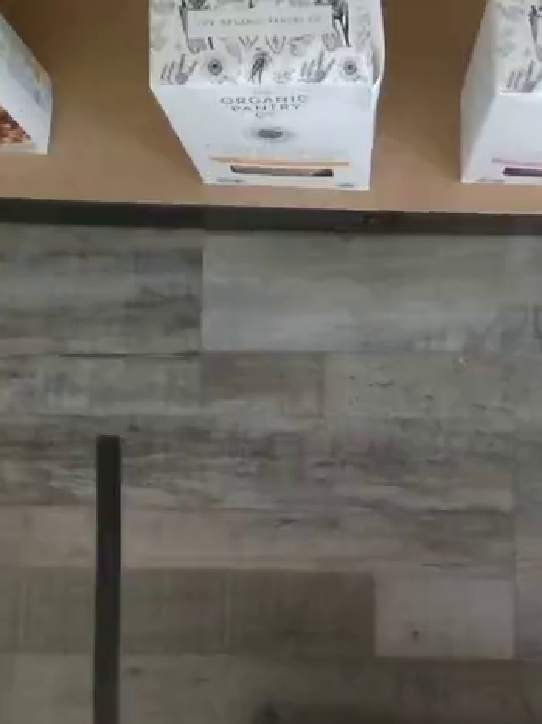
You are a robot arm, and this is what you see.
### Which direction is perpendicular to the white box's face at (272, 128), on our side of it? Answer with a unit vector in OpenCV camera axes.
x=-0.02, y=0.99, z=-0.12

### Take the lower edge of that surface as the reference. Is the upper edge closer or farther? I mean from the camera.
Closer.

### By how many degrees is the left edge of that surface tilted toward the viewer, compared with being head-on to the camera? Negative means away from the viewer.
-4

